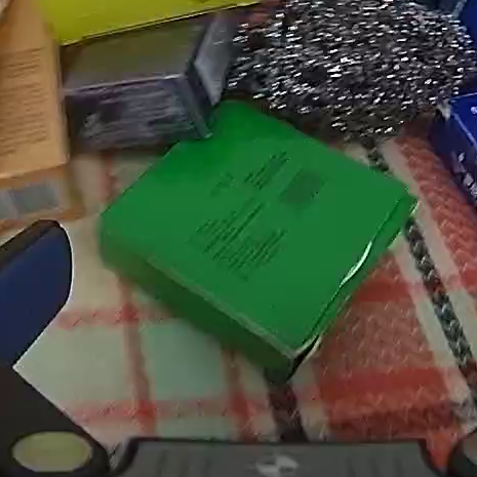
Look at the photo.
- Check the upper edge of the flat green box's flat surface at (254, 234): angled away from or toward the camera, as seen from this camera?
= away
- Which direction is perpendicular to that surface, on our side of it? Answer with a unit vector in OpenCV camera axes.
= x=0.07, y=-0.55, z=-0.83
